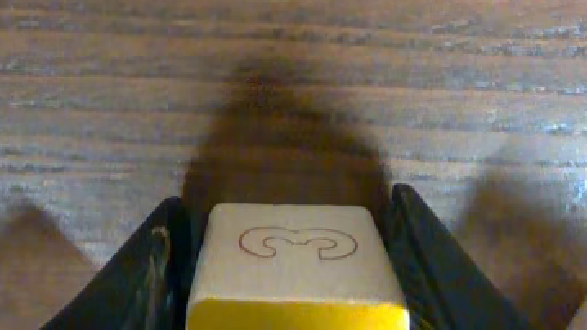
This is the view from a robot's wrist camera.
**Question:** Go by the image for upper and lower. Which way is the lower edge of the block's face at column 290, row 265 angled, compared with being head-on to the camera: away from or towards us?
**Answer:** Towards us

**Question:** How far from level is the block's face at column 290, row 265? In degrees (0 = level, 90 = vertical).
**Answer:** 87°

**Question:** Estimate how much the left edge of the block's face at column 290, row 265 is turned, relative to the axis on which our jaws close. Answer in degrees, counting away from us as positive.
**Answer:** -1

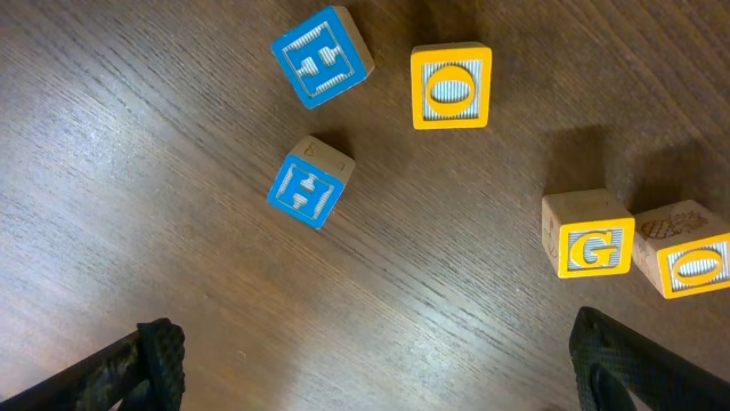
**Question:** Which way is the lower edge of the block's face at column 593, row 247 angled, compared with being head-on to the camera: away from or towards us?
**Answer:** Away from us

